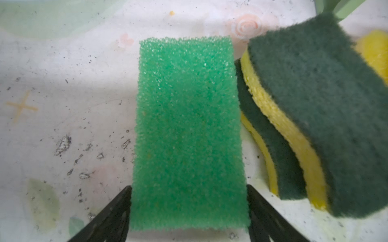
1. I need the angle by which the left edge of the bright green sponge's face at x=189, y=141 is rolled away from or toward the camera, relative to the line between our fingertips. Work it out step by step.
Normal (right, down, forward): x=0.01, y=-0.17, z=-0.98
Line between the fingertips: x=1.00, y=0.00, z=0.05
Result: away by 2 degrees
